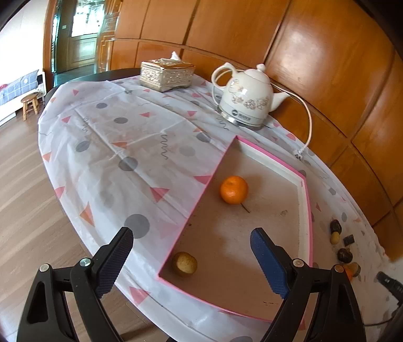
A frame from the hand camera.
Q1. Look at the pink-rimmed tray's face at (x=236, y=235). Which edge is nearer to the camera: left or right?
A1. left

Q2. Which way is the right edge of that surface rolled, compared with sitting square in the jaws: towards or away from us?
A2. away

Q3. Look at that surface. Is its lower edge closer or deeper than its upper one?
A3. closer

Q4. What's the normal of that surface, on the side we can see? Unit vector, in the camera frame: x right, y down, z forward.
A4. [0.30, -0.68, -0.67]

